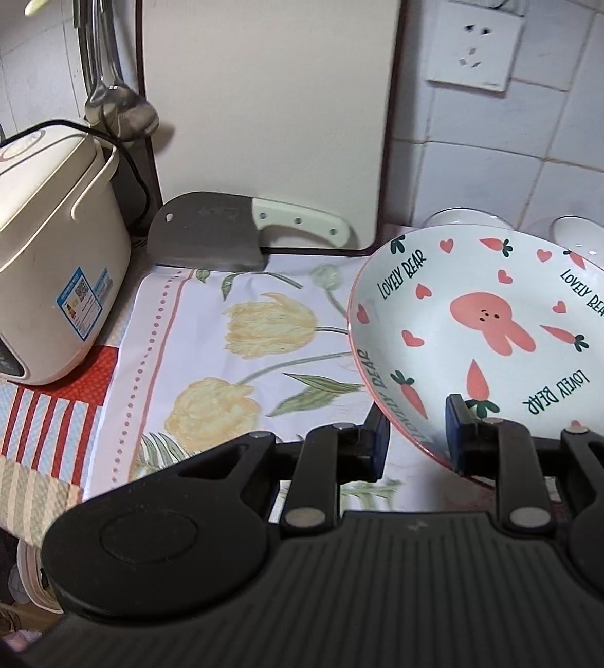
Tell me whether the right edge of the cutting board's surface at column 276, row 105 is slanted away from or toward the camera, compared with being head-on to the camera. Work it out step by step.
Normal (right, down, forward): (-0.13, 0.72, -0.69)
Result: Toward

